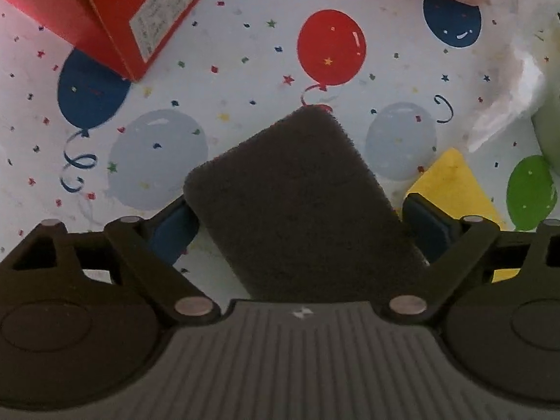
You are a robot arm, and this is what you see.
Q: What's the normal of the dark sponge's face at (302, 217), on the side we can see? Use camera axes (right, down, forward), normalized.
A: x=0.01, y=-0.07, z=-1.00
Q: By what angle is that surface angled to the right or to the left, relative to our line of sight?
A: right by 4°
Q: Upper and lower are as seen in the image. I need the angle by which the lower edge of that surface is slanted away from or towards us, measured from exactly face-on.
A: towards by 3°
